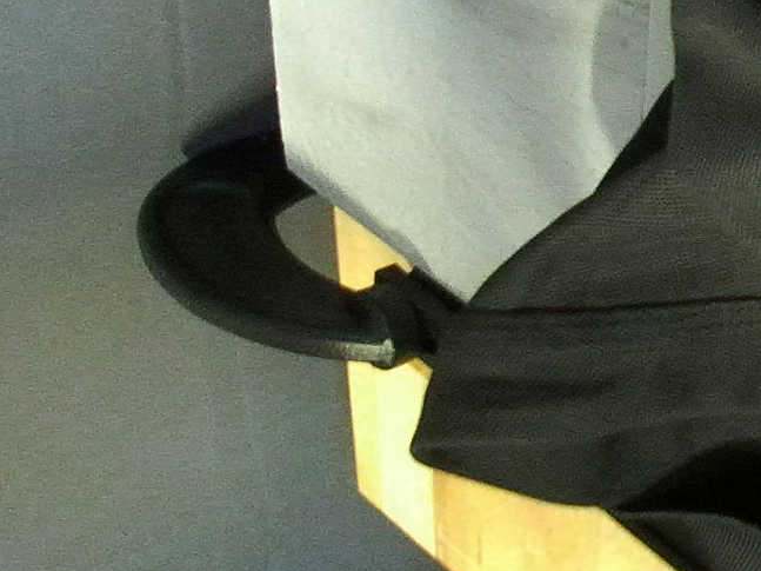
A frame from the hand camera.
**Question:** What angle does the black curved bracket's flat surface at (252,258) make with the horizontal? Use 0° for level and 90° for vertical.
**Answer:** 87°.

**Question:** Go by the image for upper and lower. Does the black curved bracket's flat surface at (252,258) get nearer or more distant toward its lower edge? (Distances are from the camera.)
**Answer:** Nearer.

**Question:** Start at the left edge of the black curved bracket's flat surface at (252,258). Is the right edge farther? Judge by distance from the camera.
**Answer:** Nope.

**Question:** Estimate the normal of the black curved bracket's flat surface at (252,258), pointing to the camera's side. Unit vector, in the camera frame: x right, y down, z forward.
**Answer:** x=-0.18, y=-0.76, z=-0.63

